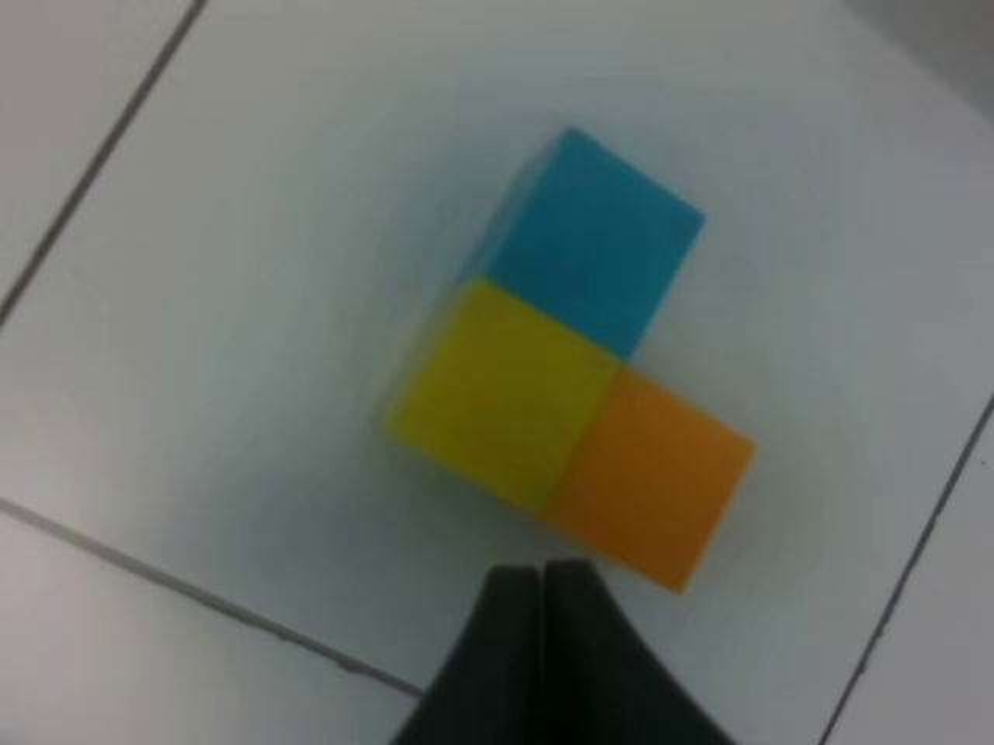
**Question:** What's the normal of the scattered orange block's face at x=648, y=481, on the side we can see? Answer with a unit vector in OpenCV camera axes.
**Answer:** [0.29, 0.07, -0.95]

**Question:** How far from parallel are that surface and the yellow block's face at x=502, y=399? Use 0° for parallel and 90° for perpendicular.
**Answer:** 4°.

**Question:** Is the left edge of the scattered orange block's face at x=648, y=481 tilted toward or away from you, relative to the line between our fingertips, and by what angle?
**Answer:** 15° toward.

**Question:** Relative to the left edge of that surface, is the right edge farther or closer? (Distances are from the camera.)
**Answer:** Farther.

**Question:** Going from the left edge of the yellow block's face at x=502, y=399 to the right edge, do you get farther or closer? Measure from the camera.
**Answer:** Farther.

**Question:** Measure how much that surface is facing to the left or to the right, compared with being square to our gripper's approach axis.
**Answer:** 15° right.

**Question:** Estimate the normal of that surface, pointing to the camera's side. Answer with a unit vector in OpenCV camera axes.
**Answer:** [0.27, 0.00, -0.96]

